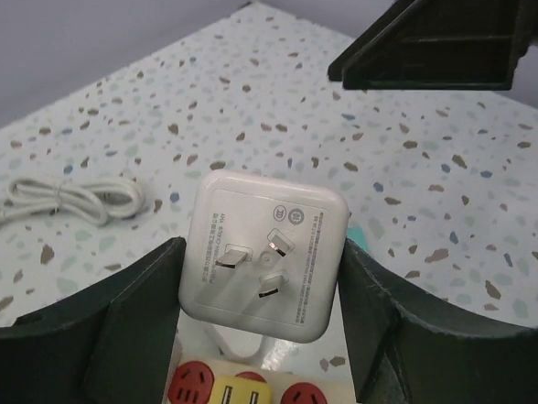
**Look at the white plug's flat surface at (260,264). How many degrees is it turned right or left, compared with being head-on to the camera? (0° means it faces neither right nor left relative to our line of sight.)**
7° left.

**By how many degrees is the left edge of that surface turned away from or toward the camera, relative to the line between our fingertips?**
5° away.

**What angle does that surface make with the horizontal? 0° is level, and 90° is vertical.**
36°.

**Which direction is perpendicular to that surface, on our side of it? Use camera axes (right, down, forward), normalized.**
[-0.10, -0.03, -0.99]

